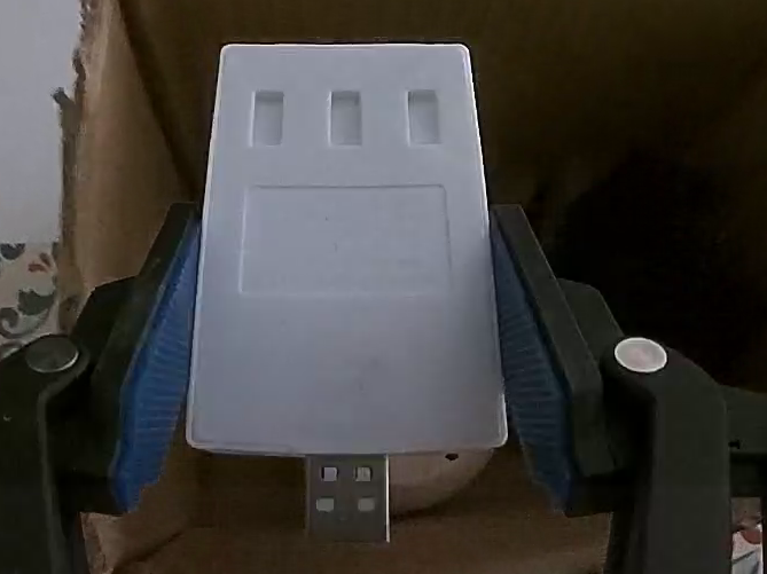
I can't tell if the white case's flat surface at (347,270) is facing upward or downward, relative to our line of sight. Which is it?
Upward
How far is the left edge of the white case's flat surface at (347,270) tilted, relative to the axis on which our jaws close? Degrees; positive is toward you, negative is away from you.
-2
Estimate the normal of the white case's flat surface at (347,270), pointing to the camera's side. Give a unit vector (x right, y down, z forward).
[0.04, -0.30, -0.95]
